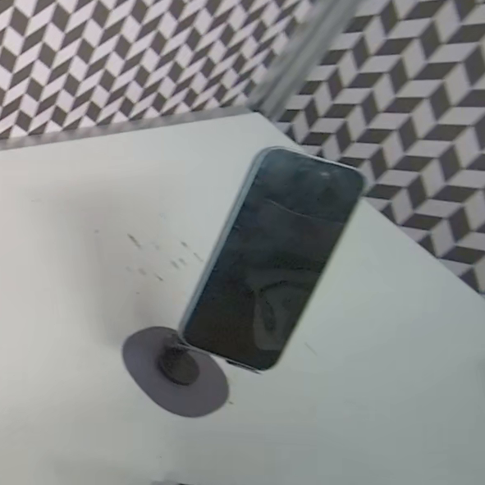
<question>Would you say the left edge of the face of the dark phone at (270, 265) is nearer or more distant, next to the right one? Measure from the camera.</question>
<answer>nearer</answer>
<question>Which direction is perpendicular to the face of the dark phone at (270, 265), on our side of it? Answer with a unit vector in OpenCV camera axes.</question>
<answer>x=0.43, y=0.14, z=-0.89</answer>
